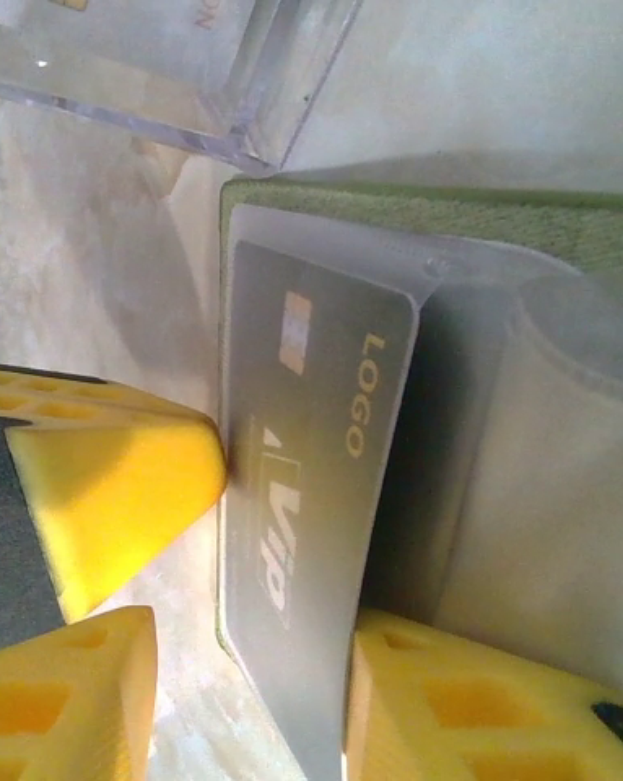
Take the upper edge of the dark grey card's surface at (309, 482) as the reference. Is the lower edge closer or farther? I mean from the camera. Farther
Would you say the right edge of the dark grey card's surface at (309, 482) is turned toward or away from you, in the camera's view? Toward
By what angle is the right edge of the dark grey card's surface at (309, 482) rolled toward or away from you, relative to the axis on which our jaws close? Toward by 66°
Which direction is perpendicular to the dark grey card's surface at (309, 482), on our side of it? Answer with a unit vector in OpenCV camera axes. x=-0.87, y=0.08, z=-0.49
